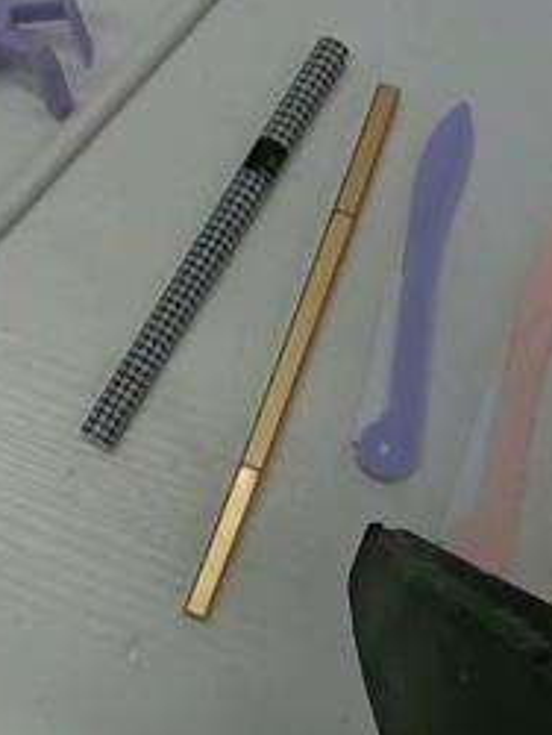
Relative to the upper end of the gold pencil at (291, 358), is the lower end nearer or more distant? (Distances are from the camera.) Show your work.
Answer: Ends: lower (195, 618); upper (391, 85)
Axis, upper to lower (right, down, forward): x=-0.33, y=0.91, z=-0.26
Result: nearer
